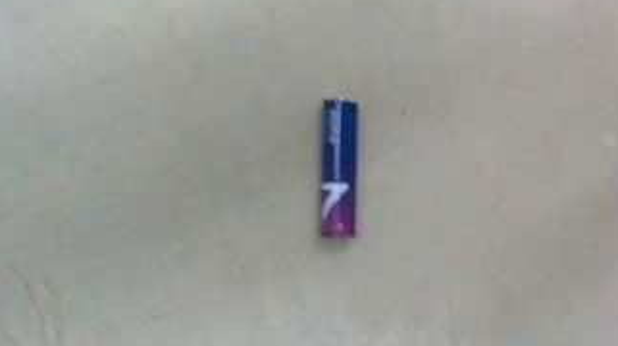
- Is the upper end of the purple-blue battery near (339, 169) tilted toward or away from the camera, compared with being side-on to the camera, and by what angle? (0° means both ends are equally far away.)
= Away by 5 degrees
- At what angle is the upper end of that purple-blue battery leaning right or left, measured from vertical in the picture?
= 0 degrees
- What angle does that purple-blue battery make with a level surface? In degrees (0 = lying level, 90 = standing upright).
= 1 degree
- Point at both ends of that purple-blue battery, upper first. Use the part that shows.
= (340, 98) and (339, 239)
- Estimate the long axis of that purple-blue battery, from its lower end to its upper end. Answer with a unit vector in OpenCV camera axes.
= [0.02, -1.00, 0.09]
